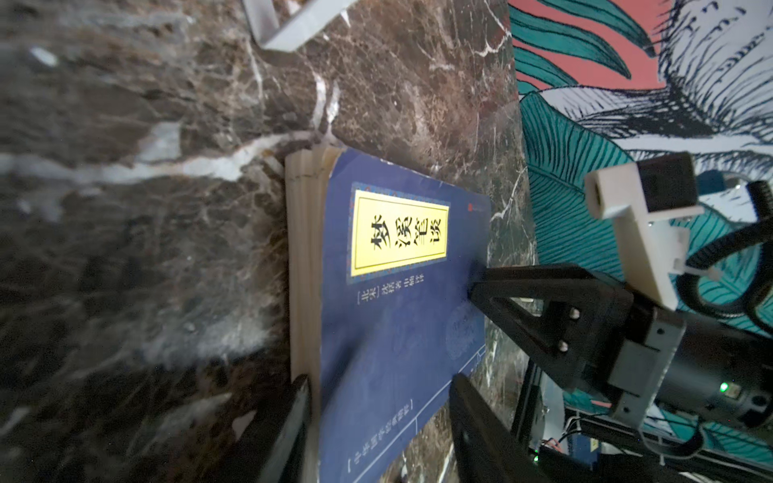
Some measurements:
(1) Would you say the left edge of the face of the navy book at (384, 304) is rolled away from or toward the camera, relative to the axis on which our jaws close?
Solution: toward
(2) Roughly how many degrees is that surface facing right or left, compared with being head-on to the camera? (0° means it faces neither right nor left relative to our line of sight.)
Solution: 54° right
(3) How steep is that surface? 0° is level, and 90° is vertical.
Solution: 4°
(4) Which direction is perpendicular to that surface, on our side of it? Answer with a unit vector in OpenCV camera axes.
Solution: [0.80, 0.05, -0.60]
